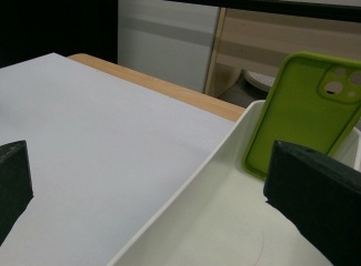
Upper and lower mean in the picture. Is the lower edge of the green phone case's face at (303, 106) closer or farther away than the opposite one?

Farther away.

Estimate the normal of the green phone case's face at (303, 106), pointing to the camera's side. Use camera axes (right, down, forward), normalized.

x=-0.48, y=0.39, z=-0.79

